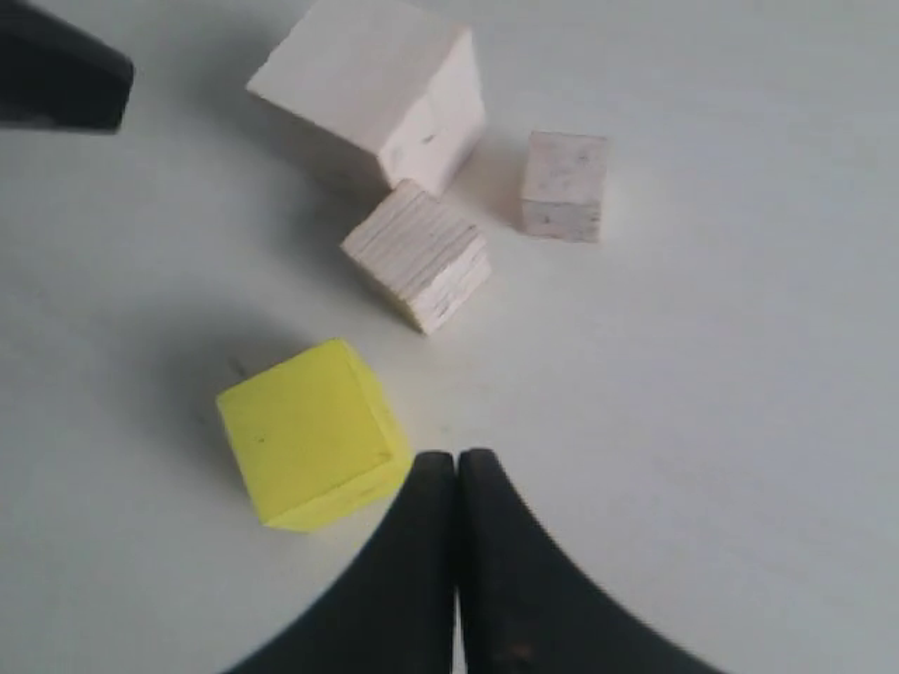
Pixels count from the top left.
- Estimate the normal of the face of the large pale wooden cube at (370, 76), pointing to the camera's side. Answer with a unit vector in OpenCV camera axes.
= (-0.14, -0.33, -0.93)
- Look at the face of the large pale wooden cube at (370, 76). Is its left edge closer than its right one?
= No.
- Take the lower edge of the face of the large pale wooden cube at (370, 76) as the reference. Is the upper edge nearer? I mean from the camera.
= No.
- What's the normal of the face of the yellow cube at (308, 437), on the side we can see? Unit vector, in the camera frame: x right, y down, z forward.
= (-0.15, -0.34, -0.93)
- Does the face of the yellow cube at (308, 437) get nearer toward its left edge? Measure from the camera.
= No.
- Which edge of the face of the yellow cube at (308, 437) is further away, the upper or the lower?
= Upper.
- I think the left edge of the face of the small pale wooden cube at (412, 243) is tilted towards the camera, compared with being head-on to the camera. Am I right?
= No.
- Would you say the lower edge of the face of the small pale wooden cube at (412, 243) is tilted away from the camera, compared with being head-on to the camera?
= No.
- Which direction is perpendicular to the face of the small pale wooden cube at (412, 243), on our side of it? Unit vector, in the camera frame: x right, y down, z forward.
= (-0.18, -0.30, -0.94)
